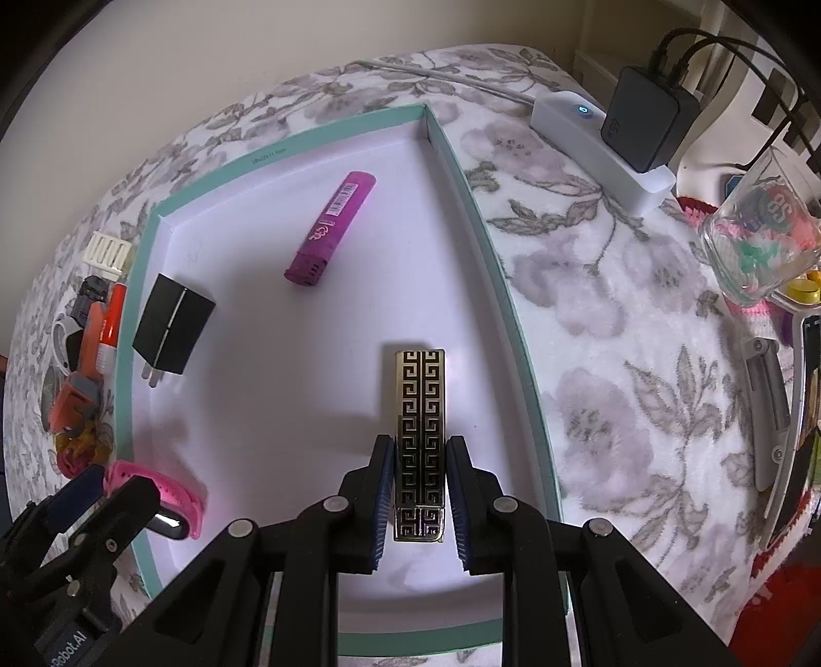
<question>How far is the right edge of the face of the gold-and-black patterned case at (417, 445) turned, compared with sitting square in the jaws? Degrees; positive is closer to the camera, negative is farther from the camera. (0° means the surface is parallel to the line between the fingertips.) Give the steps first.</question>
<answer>Normal (right, down, forward): x=-0.03, y=-0.33, z=-0.94
Line between the fingertips: x=1.00, y=0.00, z=-0.02
Result: 1</answer>
